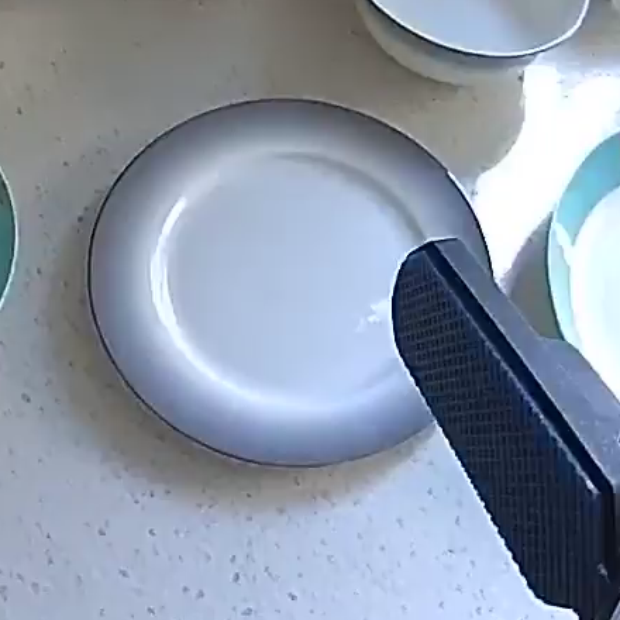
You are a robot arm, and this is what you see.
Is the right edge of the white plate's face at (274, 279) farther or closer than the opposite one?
farther

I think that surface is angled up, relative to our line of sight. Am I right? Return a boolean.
true

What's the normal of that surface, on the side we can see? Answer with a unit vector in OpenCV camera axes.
[0.23, -0.42, -0.88]

